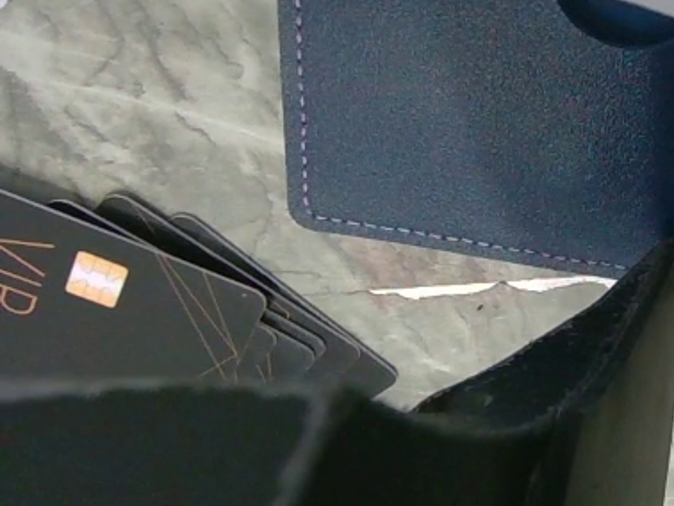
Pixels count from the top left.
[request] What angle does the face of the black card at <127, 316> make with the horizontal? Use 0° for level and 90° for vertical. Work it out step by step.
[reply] Normal (right, down, forward): x=-0.31, y=0.57, z=-0.76
Up: x=-0.33, y=0.56, z=-0.76
Result: 1 degree.
